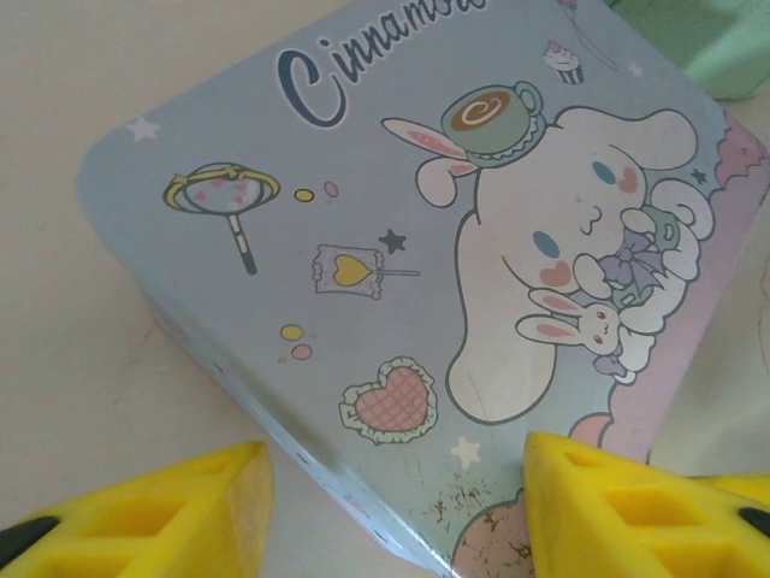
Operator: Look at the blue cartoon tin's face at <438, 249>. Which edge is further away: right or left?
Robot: the right edge
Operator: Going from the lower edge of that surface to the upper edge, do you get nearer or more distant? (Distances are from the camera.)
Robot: more distant
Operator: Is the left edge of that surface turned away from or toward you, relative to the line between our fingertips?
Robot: toward me
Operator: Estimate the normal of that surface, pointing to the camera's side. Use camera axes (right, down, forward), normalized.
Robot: (0.29, -0.31, -0.90)
